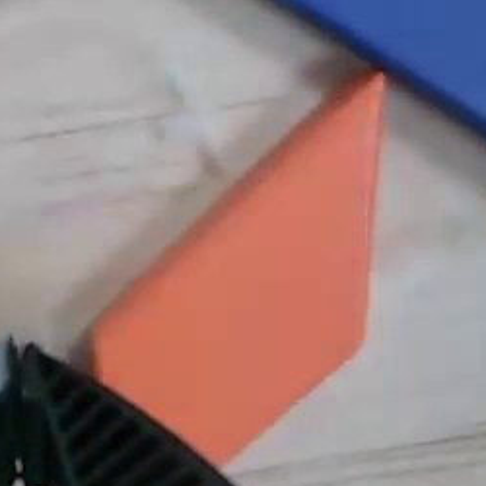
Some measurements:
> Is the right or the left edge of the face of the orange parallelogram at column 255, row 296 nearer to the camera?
The left edge.
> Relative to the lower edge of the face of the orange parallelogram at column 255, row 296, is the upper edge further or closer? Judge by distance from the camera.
Closer.
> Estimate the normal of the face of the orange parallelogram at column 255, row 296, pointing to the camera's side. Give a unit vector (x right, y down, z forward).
x=0.21, y=0.33, z=-0.92
